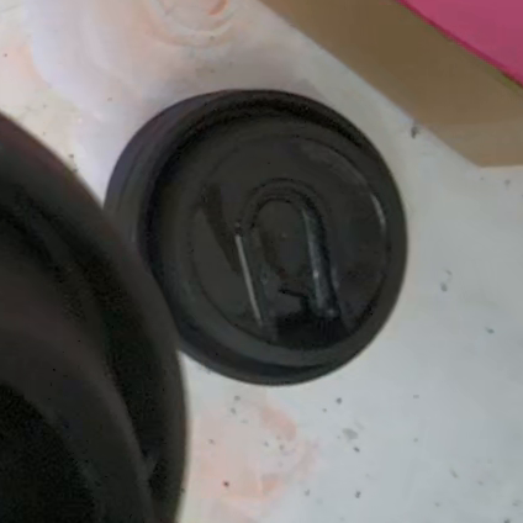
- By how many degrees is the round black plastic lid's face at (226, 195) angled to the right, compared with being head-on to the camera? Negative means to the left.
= 24
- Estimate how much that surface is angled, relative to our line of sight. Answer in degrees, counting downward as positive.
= 2
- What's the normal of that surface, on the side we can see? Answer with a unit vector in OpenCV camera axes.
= (0.43, 0.10, -0.90)
